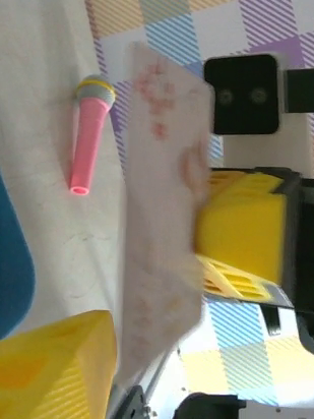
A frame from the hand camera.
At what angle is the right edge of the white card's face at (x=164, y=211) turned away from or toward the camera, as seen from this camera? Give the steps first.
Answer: Normal (right, down, forward): x=0.86, y=0.07, z=-0.51
Result: 60 degrees away.
